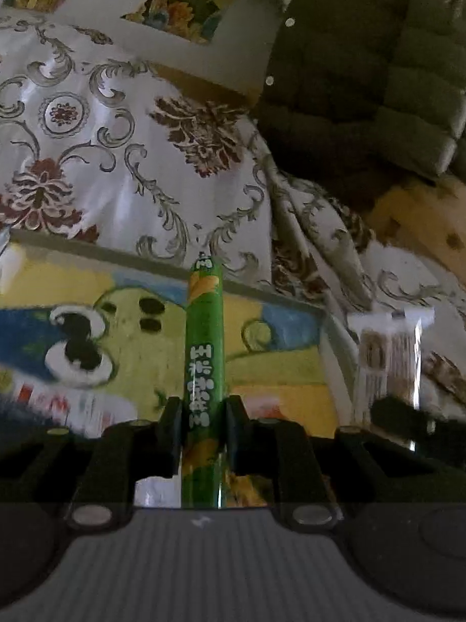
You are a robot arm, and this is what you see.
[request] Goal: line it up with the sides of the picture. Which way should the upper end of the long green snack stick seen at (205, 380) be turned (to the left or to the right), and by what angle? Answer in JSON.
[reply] {"turn": "left", "degrees": 1}
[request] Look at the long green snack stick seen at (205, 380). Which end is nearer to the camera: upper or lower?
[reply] Lower.
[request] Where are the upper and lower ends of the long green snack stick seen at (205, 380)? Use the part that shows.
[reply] (207, 252) and (203, 507)
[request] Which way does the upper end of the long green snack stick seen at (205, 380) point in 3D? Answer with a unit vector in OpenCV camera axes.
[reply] (-0.03, -0.83, 0.56)
